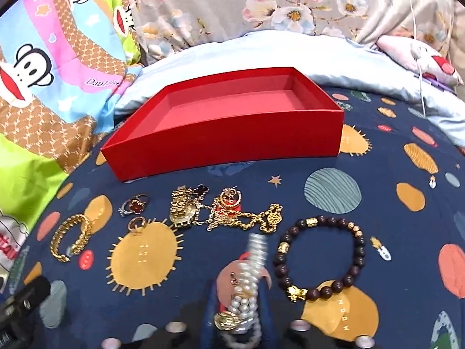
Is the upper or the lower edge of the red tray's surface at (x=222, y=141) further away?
lower

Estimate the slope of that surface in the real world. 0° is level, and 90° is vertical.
90 deg

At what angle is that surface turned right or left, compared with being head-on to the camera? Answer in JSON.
{"direction": "left", "degrees": 5}

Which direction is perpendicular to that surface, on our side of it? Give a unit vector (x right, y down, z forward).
(-0.03, 0.63, -0.78)

